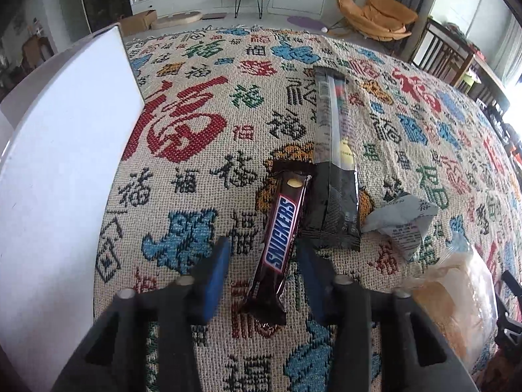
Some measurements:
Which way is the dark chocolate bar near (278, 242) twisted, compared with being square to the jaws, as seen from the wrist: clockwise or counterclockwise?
clockwise
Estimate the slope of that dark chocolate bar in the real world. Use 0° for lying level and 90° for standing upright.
3°
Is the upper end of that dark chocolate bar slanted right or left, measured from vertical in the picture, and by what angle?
right by 15°
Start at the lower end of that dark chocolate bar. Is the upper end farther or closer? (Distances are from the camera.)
farther
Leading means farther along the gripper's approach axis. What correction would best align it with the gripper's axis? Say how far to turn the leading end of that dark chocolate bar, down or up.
turn it down by 50°
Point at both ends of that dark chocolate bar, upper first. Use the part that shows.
(298, 161) and (255, 321)
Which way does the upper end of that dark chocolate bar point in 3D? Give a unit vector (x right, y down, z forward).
[0.28, -0.89, 0.37]
